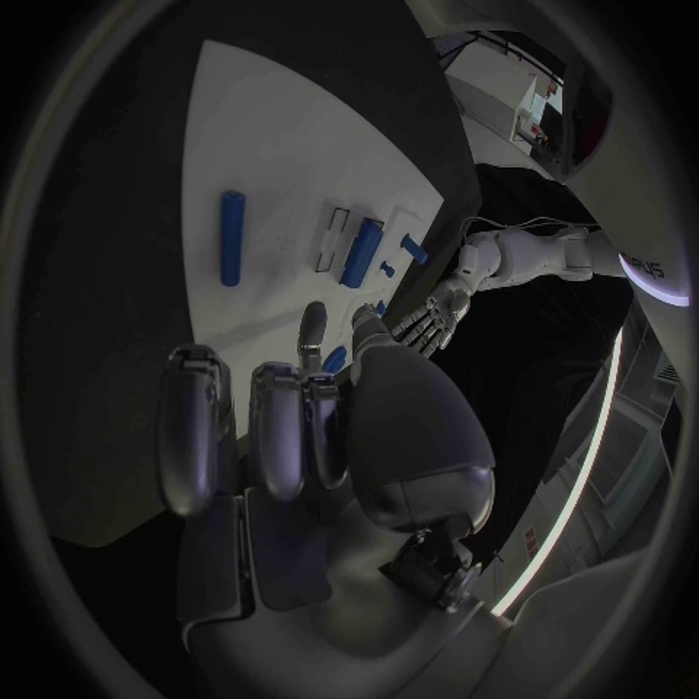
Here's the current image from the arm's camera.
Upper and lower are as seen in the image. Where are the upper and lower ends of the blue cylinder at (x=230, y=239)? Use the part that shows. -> (x=234, y=191) and (x=230, y=286)
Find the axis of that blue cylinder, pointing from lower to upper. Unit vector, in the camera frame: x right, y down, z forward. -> [0.37, -0.66, -0.66]
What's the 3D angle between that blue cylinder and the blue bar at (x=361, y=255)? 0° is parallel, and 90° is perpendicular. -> 2°
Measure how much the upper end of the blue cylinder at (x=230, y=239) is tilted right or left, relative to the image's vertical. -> 3° right
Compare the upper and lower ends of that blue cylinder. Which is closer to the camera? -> Upper
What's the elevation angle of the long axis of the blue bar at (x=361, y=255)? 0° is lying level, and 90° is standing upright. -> 0°
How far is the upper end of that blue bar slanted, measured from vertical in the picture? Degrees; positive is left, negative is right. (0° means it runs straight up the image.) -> -22
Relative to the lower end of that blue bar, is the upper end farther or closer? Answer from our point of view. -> Closer
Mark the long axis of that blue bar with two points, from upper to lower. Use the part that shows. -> (x=374, y=222) and (x=348, y=287)
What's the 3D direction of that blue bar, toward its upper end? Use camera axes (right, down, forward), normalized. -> [0.39, -0.65, -0.64]
